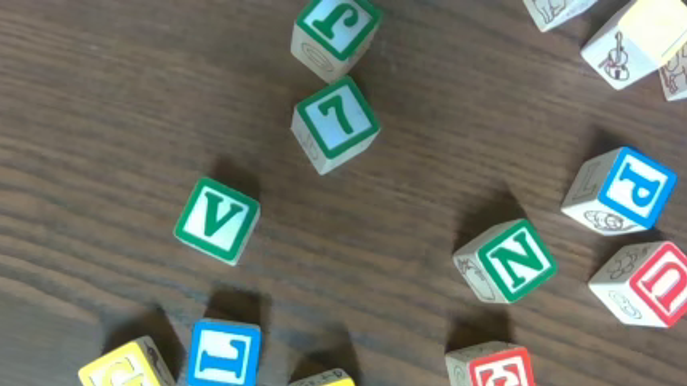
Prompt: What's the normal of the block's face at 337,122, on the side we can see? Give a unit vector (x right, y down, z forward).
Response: [0.14, -0.19, -0.97]

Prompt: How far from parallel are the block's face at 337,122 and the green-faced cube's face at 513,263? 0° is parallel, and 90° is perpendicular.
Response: 0 degrees

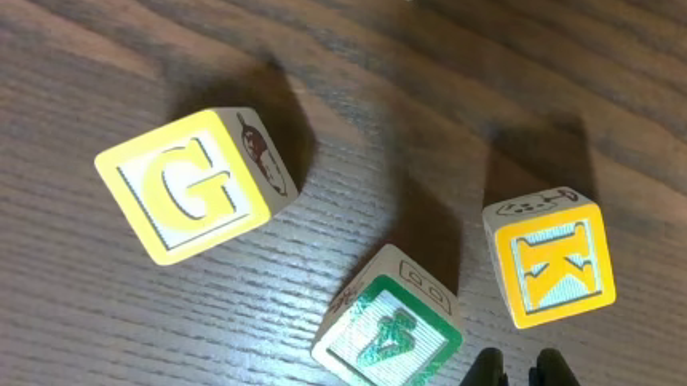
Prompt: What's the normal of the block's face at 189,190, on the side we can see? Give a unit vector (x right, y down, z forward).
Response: [-0.13, 0.15, -0.98]

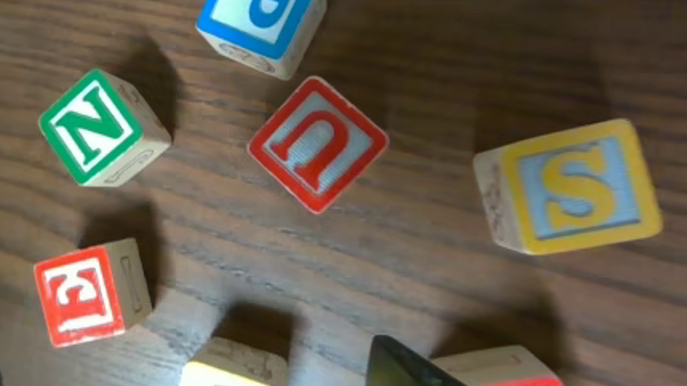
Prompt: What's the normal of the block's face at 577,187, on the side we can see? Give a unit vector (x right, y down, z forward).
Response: [-0.03, 0.01, -1.00]

